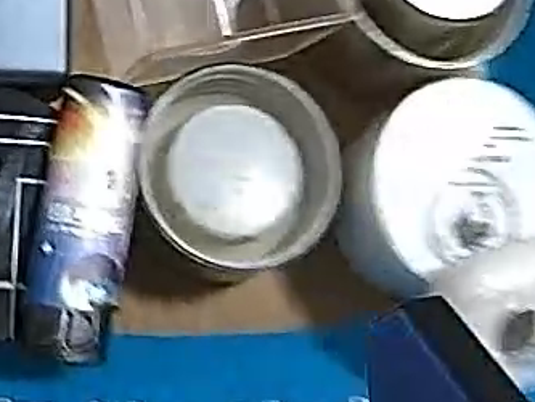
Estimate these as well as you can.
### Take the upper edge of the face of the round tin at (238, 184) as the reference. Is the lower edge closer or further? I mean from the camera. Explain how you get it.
Normal (right, down, forward): [0.34, -0.12, -0.93]
Result: Closer

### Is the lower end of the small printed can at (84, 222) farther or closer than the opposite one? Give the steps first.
Ends: lower (59, 361); upper (107, 82)
Axis, upper to lower (right, down, forward): [-0.09, 0.96, -0.27]
Result: Closer

